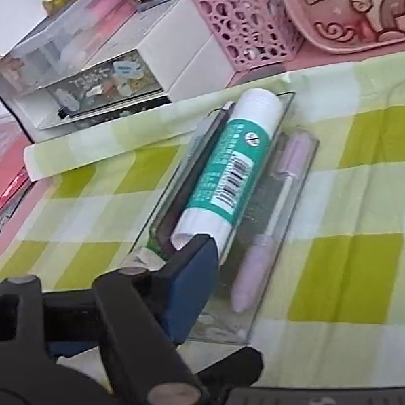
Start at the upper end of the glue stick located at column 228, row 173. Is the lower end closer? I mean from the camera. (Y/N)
Y
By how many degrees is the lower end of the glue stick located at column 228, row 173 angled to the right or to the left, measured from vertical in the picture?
to the left by 26 degrees
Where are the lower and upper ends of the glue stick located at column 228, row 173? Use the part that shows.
column 190, row 255 and column 269, row 91
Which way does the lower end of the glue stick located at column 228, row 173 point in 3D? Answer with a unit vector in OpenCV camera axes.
x=-0.38, y=0.77, z=-0.51
